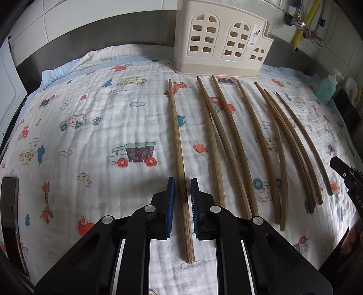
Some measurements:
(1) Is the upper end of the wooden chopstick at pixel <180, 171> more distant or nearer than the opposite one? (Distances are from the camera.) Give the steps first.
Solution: Ends: upper <170, 79>; lower <192, 262>
Axis, lower to upper (right, down, forward): [-0.11, -0.86, 0.49]
Result: More distant.
